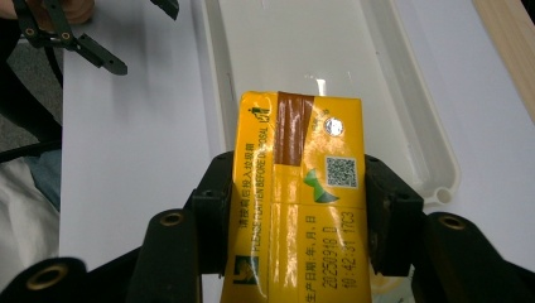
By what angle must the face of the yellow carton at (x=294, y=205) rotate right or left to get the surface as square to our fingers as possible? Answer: 0°
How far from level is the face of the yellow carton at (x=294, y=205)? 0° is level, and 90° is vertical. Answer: 1°
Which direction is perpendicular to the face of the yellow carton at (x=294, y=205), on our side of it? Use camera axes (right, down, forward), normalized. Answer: x=0.01, y=-0.32, z=-0.95
